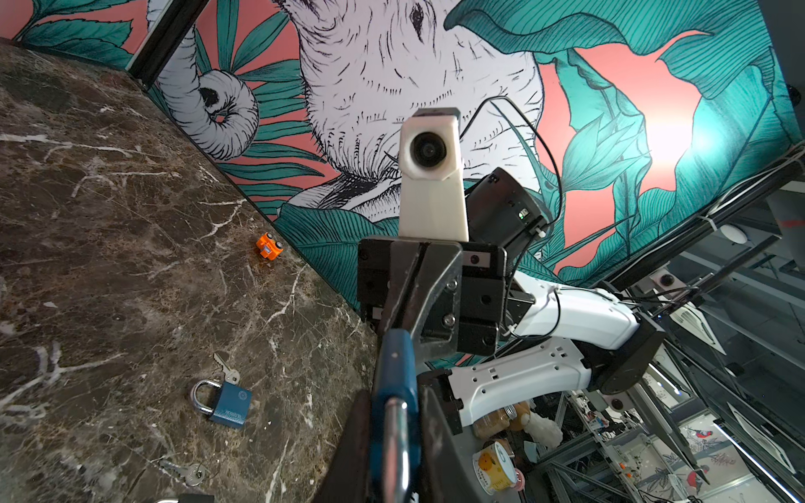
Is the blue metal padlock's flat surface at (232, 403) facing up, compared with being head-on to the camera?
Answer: Yes.
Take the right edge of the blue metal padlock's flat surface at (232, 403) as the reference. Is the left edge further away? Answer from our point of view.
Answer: No.
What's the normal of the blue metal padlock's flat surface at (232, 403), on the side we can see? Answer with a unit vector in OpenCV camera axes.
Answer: x=0.73, y=-0.61, z=-0.30
